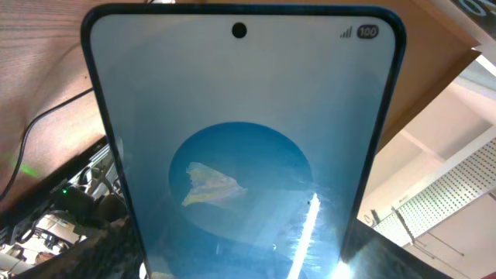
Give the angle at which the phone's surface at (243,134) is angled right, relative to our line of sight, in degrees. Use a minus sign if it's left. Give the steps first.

Normal (right, down, forward): [-0.02, 0.41, -0.91]
Result: -2

